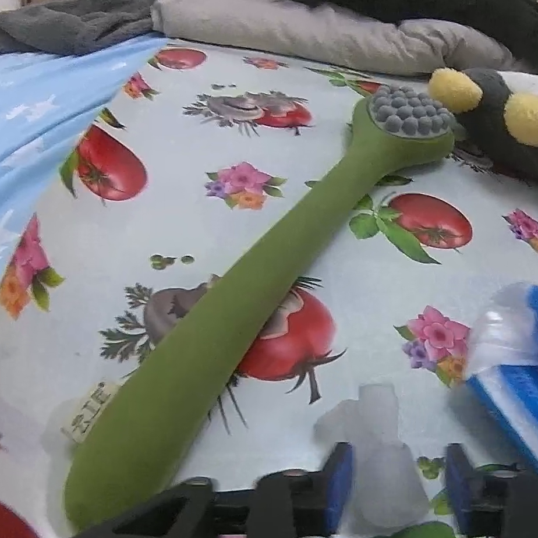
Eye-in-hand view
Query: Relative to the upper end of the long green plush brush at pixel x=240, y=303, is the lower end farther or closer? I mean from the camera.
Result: closer
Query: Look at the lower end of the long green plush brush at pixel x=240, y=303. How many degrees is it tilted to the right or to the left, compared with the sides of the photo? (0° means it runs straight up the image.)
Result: to the left by 39 deg
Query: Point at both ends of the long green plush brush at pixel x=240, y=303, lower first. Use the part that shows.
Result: x=83, y=533 and x=435, y=99
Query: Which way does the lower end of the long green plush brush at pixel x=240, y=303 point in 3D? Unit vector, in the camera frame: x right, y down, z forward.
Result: (-0.49, 0.56, -0.67)
